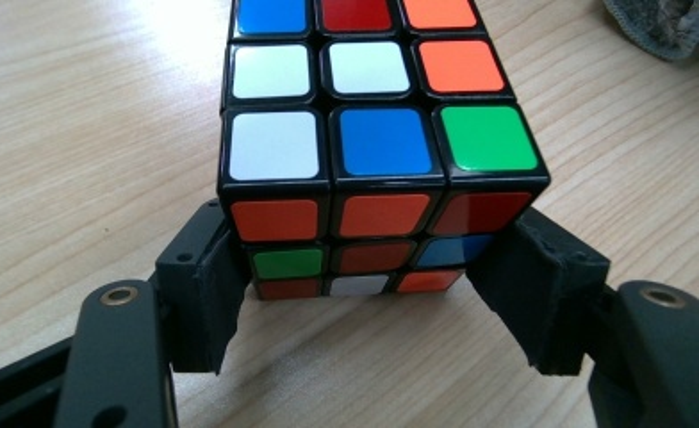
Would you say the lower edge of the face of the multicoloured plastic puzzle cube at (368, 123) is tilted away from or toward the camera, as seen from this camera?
Toward.
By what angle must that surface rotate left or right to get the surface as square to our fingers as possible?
Turn it 4 degrees left.
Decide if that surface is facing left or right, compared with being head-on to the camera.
Right.
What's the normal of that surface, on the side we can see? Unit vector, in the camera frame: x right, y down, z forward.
x=0.11, y=-0.42, z=-0.90
